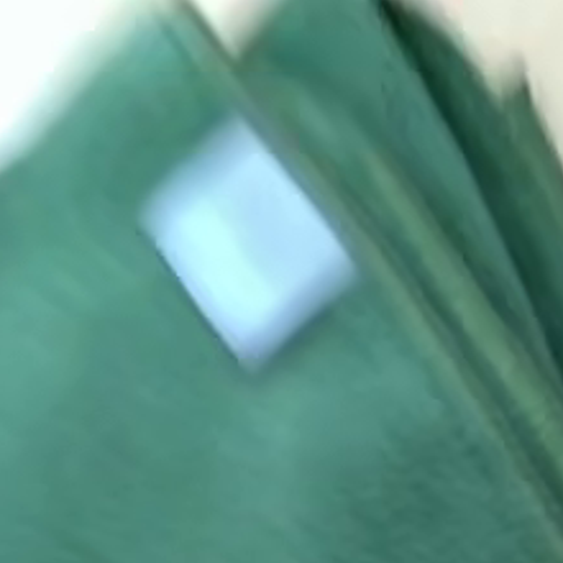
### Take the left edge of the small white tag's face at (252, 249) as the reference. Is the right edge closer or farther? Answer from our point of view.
closer

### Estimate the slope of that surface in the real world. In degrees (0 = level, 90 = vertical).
15°

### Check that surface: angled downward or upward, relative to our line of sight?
up

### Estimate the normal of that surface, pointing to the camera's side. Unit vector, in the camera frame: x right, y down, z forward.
[-0.47, -0.34, -0.81]

